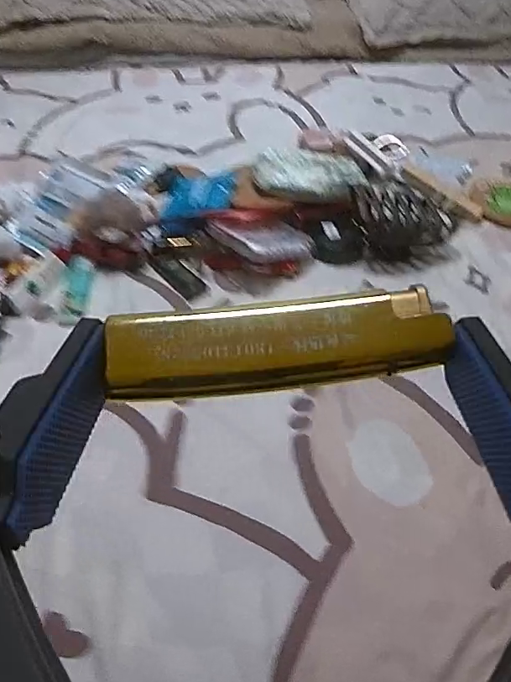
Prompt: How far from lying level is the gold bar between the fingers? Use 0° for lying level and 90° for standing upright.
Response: 7 degrees.

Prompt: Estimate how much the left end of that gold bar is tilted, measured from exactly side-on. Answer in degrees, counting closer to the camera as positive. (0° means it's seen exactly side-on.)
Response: 0

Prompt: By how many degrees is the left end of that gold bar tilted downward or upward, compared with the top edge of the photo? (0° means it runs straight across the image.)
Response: 6 degrees down.

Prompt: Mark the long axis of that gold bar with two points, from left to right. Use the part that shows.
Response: (104,360) and (451,320)

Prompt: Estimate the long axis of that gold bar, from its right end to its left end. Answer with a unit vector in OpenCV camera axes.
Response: [-0.99, 0.11, 0.05]

